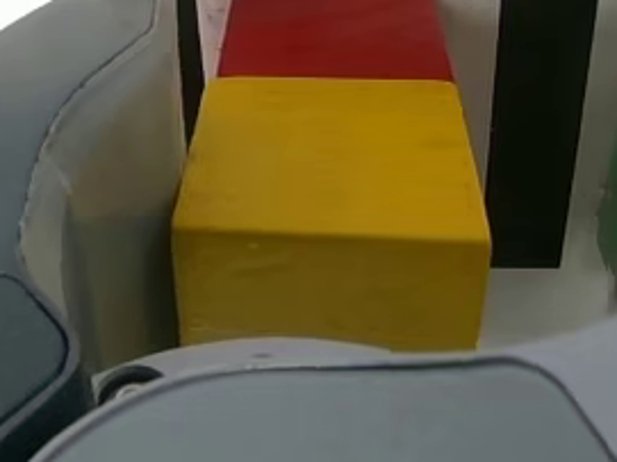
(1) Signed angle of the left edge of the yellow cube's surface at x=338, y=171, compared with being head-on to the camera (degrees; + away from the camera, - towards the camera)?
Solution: -3
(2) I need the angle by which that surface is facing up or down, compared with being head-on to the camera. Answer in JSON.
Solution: {"direction": "up", "degrees": 52}
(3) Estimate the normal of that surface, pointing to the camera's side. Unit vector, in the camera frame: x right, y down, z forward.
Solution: [0.02, -0.74, -0.67]
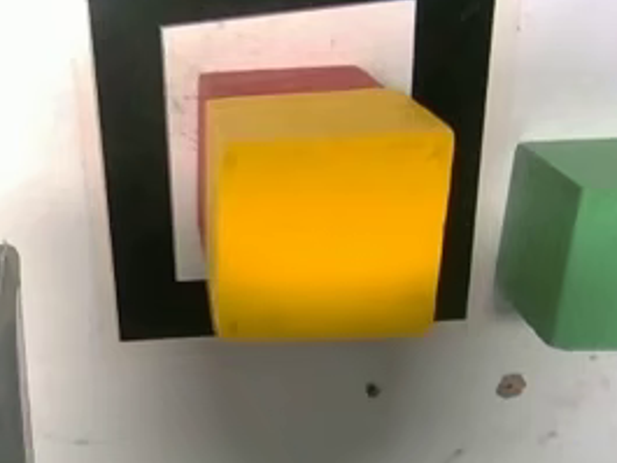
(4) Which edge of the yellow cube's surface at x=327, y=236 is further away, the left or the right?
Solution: The right edge
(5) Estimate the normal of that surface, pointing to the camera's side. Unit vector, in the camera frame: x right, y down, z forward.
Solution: [0.16, 0.33, -0.93]
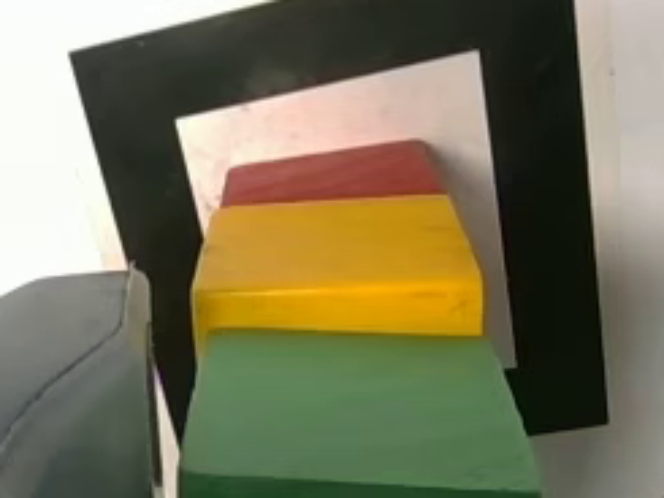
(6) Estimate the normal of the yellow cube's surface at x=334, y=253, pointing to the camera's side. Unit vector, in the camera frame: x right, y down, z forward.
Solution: [-0.06, -0.94, -0.33]
